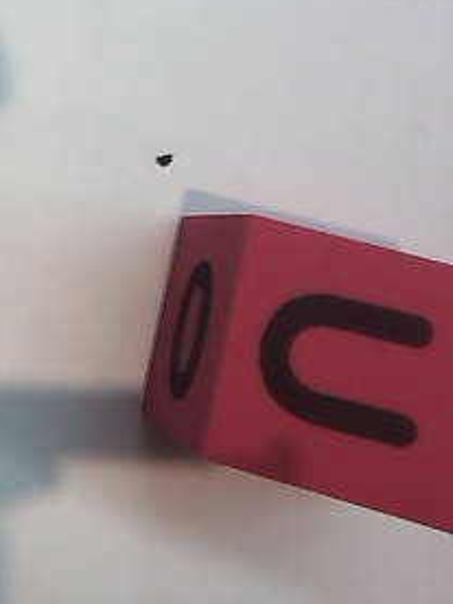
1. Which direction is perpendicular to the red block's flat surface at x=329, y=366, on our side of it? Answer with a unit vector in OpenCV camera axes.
(0.28, 0.05, -0.96)
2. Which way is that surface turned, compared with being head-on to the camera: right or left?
right
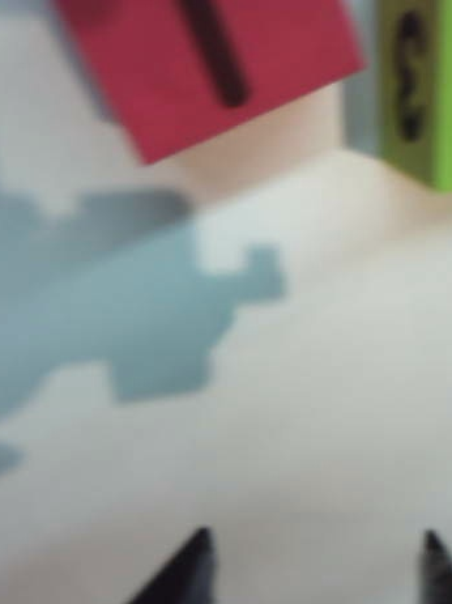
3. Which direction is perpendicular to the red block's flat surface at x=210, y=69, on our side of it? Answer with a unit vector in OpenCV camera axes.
(0.08, 0.35, -0.93)
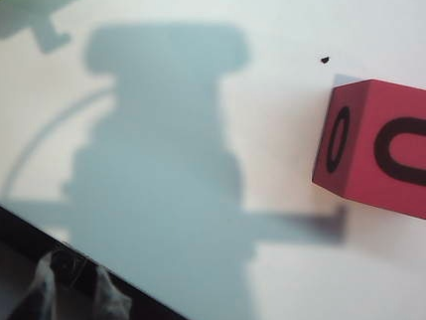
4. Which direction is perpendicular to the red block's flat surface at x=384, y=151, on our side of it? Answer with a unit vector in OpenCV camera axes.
(0.03, 0.08, -1.00)
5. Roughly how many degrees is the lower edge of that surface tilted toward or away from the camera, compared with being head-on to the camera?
3° away from the camera
